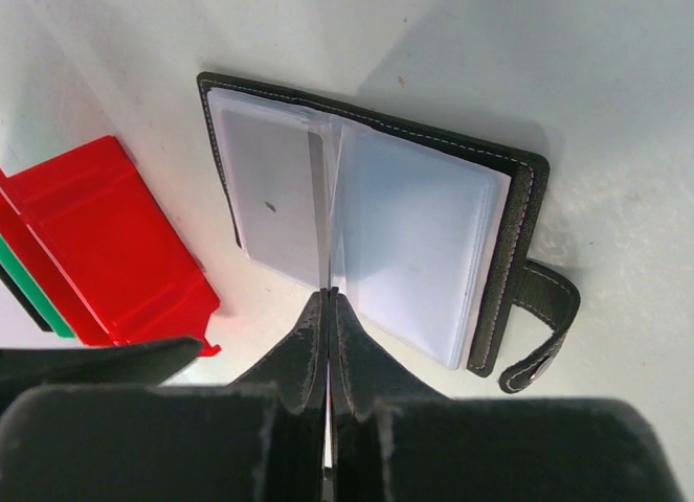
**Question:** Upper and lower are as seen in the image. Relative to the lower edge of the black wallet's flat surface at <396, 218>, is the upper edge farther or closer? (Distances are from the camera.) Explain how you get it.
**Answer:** Normal (right, down, forward): [-0.57, 0.52, -0.63]
Result: closer

